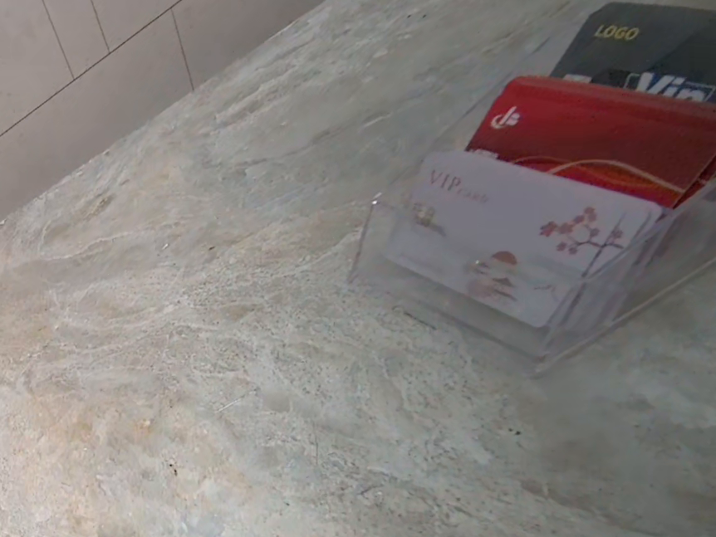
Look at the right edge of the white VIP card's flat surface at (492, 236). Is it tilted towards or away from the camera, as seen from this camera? Towards.
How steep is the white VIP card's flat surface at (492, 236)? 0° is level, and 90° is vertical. 59°.
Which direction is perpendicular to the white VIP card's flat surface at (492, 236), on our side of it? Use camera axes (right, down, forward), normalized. [-0.65, 0.13, -0.75]
